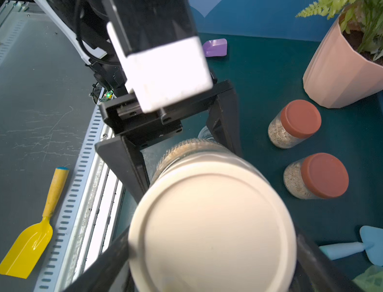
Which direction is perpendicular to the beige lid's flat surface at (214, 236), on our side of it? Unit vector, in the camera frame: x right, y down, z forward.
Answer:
[-0.12, 0.09, -0.99]
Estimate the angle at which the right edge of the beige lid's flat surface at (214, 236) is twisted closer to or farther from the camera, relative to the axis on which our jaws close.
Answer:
2 degrees closer
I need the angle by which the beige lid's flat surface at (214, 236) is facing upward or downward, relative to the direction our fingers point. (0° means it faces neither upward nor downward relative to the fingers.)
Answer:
24 degrees up
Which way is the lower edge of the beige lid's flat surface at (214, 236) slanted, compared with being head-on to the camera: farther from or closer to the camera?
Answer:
Farther
